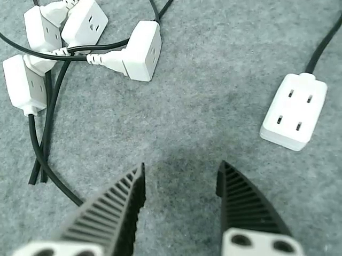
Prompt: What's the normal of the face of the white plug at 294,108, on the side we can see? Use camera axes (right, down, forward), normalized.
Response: [-0.20, -0.40, -0.89]

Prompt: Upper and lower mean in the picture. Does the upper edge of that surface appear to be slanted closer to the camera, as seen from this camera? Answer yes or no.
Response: no

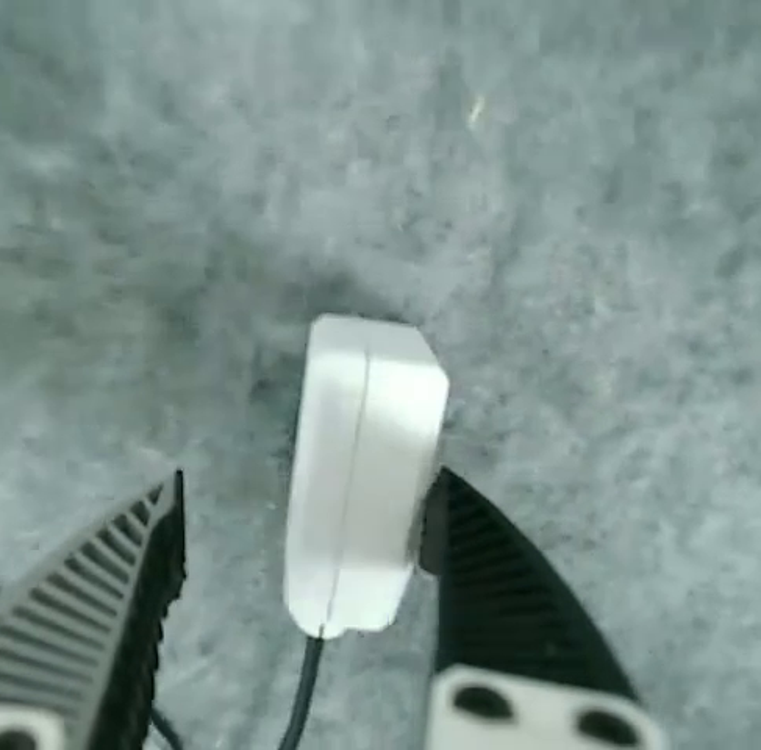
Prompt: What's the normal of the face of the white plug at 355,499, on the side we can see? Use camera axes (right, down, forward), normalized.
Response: [0.03, 0.34, -0.94]

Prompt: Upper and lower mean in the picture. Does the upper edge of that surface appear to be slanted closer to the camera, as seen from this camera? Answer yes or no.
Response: yes

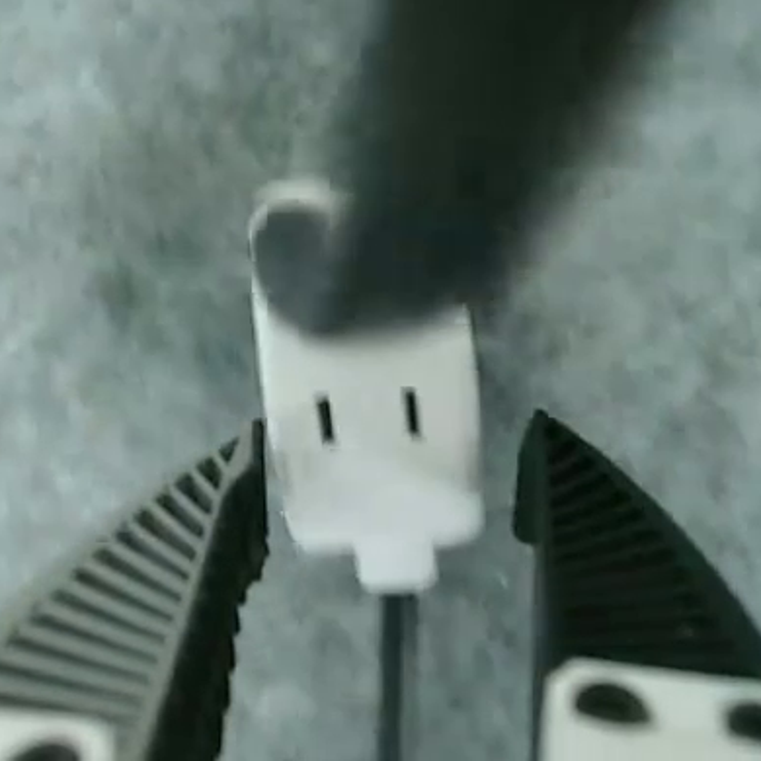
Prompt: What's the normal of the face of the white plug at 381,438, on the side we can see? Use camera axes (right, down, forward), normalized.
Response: [-0.05, 0.10, -0.99]

